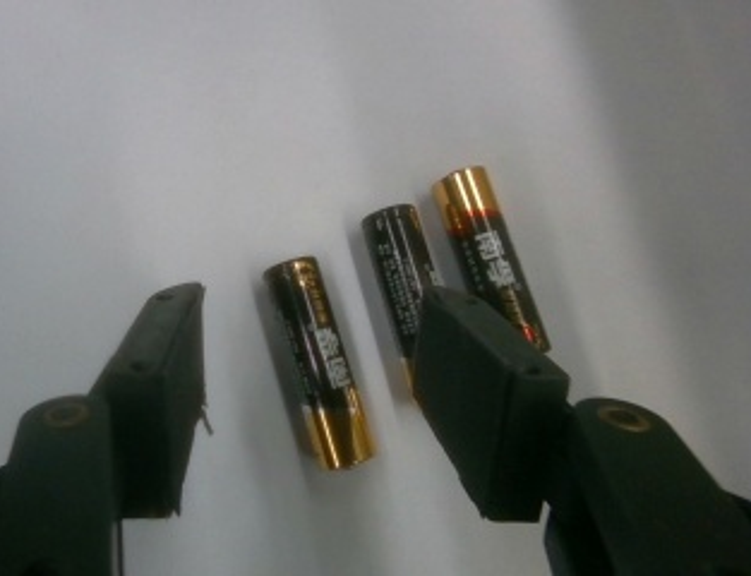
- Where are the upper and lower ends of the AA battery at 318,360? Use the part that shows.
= 287,261 and 351,466
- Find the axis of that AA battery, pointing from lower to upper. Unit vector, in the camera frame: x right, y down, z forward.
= [-0.31, -0.95, 0.09]
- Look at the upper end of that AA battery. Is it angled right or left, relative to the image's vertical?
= left
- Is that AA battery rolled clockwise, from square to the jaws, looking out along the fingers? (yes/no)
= no
